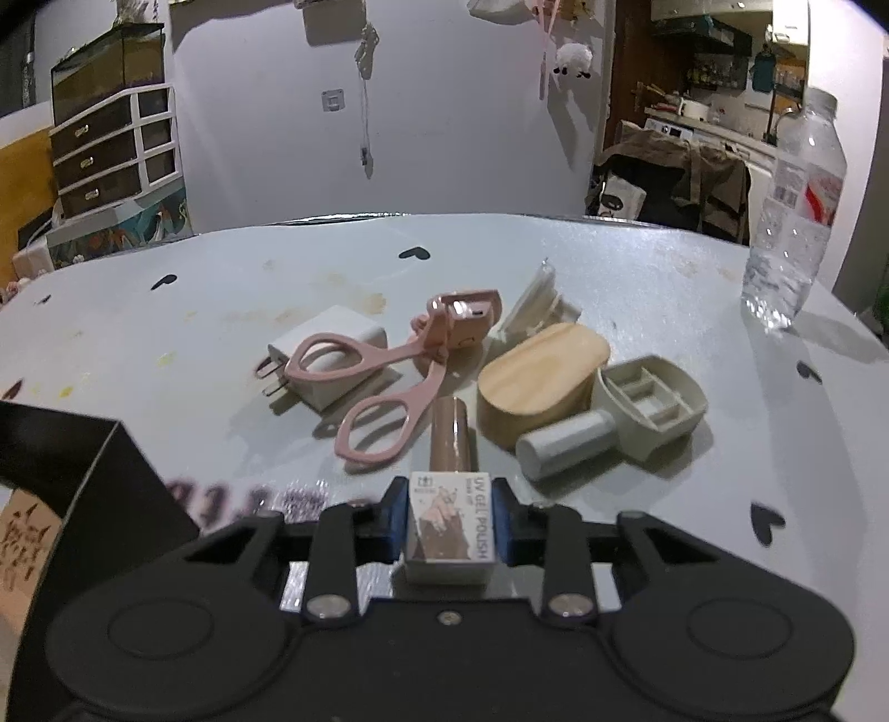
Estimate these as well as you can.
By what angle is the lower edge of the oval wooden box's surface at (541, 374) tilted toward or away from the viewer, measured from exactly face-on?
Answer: toward the viewer by 50°
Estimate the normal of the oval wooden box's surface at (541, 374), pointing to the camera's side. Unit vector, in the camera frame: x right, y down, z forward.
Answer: (0.00, -0.77, -0.63)
